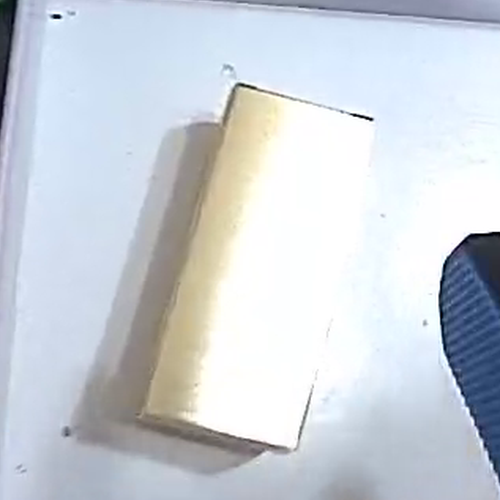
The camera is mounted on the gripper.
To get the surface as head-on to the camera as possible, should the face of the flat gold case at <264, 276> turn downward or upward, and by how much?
Turn it 8 degrees down
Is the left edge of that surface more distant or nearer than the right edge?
Nearer
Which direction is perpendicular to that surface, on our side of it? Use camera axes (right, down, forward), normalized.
x=0.16, y=-0.17, z=-0.97
